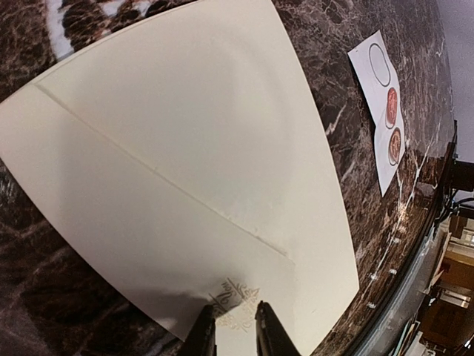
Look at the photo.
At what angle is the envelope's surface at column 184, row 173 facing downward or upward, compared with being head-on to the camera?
8 deg down.
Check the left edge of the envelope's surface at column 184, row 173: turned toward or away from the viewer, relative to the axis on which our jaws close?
Toward.
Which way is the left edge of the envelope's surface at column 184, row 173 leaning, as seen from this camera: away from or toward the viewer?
Toward.
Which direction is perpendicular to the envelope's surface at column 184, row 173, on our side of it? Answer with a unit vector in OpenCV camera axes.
[0.59, 0.15, -0.80]
